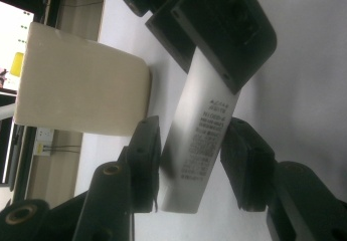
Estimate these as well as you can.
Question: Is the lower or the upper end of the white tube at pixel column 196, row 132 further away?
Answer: the lower end

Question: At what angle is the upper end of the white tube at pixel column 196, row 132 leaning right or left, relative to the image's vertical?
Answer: 14° right

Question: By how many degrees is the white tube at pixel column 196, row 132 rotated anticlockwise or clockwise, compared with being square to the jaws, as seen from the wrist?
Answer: 12° clockwise

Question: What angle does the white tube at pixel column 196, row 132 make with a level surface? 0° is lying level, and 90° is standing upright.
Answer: 5°

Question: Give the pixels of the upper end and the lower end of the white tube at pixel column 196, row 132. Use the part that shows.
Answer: column 216, row 52 and column 176, row 214

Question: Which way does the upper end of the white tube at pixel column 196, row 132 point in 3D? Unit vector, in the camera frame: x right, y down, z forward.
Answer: x=0.21, y=-0.95, z=-0.22

